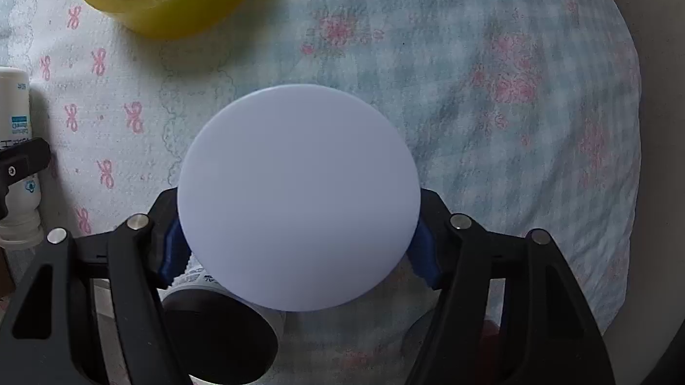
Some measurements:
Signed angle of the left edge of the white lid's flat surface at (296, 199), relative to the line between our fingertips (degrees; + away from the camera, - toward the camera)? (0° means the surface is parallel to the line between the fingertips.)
2
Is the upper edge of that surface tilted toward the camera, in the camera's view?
Yes.
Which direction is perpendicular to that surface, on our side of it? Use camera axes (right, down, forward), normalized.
(0.13, 0.14, -0.98)
